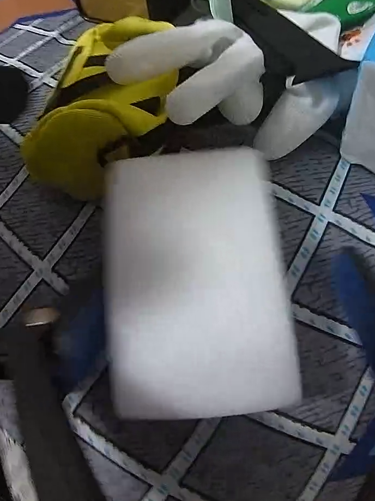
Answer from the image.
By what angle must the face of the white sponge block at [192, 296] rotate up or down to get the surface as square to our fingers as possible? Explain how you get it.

Normal (right, down, forward): [-0.12, -0.25, -0.96]
Fingers: [0.12, -0.50, 0.86]
Result: turn it down by 44°

